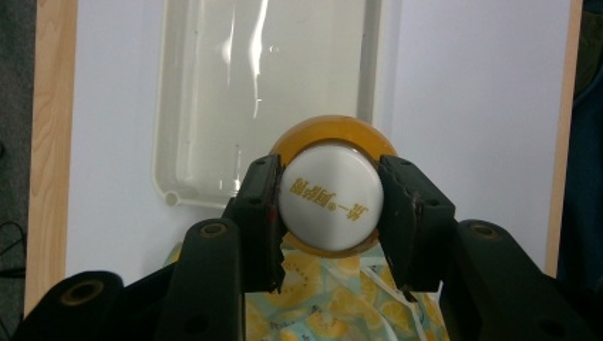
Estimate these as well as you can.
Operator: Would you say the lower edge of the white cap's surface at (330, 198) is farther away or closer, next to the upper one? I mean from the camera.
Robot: farther away
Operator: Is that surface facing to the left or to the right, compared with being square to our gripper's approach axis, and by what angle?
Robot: left by 5°
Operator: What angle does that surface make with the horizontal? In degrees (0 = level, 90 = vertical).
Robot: 6°
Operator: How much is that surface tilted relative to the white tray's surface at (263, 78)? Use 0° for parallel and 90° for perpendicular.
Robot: 6°
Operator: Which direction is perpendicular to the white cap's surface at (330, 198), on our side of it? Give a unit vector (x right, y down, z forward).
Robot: x=-0.09, y=0.11, z=-0.99
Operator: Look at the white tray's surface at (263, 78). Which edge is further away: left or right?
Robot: left
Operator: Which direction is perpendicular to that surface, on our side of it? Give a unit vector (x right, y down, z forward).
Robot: x=-0.13, y=0.01, z=-0.99
